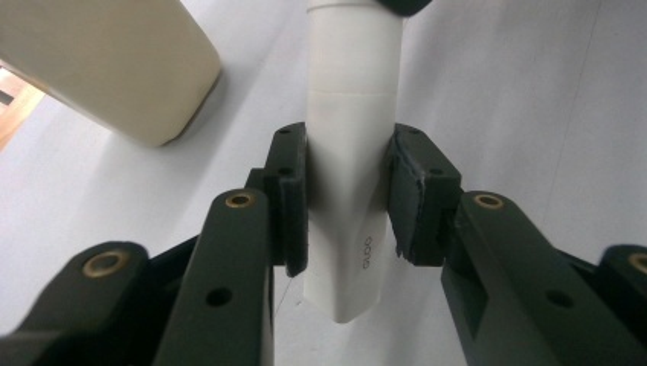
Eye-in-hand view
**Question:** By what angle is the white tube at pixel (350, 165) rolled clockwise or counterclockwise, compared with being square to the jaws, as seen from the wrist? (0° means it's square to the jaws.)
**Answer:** 1° clockwise

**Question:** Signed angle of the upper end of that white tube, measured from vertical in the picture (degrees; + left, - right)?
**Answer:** -3

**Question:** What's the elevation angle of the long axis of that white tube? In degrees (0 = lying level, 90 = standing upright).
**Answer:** 39°

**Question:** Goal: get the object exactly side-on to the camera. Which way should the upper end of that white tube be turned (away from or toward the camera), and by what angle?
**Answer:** turn it 19° away from the camera

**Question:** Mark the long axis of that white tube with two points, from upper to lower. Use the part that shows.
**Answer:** (358, 0) and (341, 322)

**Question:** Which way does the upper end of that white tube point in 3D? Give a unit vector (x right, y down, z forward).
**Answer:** x=0.02, y=-0.95, z=-0.32

